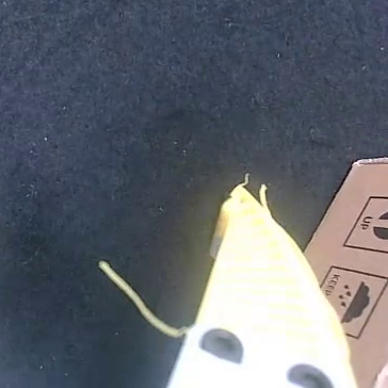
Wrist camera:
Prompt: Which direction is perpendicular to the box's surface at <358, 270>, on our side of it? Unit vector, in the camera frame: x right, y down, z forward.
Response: x=-0.70, y=-0.57, z=-0.42

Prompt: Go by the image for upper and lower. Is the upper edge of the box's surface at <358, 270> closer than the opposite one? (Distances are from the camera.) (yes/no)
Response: no

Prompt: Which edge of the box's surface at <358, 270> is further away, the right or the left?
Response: the left edge

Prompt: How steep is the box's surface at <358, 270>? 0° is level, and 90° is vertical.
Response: 89 deg

